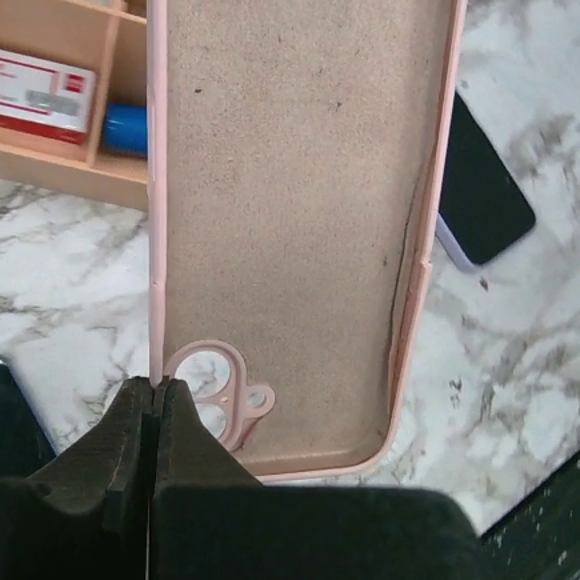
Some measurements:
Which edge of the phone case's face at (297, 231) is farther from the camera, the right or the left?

Right.

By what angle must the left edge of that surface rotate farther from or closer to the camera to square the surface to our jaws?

Turn it 7 degrees farther from the camera.

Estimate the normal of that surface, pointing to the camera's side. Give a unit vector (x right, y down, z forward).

[0.32, 0.23, -0.92]

